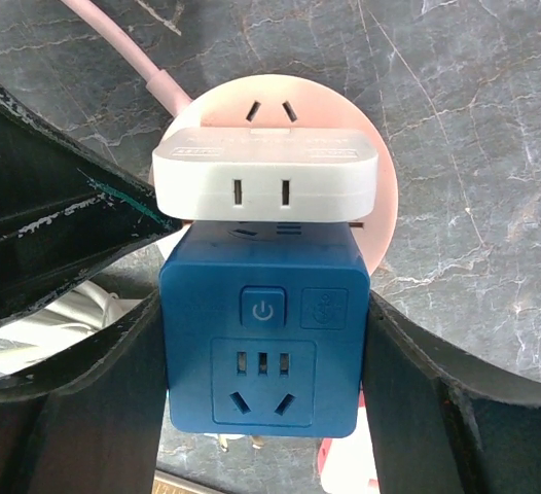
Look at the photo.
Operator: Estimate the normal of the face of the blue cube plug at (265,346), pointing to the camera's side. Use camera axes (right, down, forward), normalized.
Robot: [-0.05, 0.28, -0.96]
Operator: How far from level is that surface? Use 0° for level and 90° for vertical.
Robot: 2 degrees
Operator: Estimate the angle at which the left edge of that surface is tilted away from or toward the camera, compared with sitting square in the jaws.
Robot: 3 degrees away
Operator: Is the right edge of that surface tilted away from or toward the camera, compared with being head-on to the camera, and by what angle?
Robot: 4 degrees toward
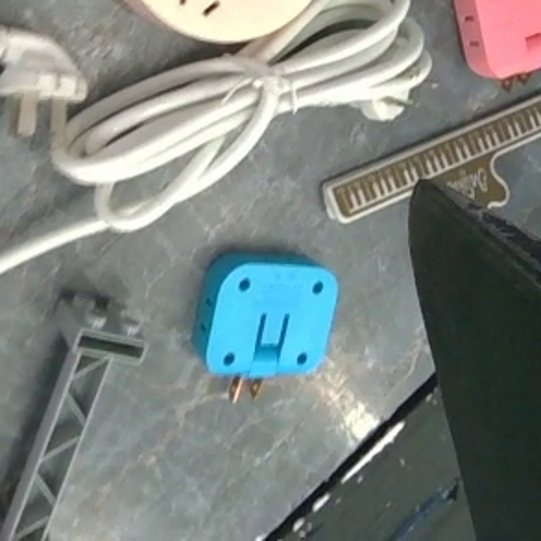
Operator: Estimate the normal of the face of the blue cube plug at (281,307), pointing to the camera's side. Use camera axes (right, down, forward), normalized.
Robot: [0.47, 0.36, -0.81]
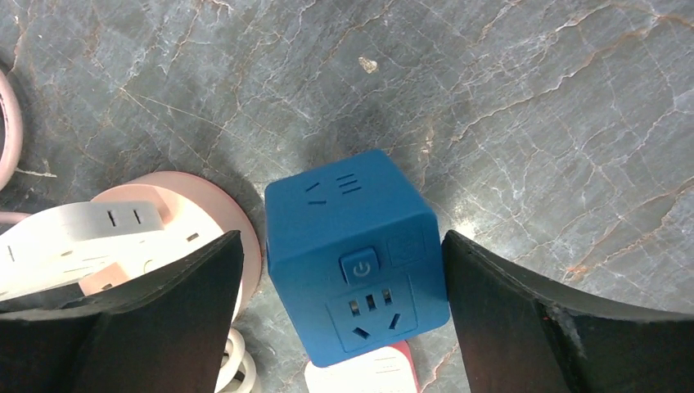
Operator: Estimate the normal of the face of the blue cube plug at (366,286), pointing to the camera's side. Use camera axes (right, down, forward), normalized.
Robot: [0.19, 0.36, -0.91]
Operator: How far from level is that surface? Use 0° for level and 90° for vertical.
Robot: 18 degrees
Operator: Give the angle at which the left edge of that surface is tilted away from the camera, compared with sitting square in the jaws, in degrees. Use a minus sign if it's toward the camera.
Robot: -11
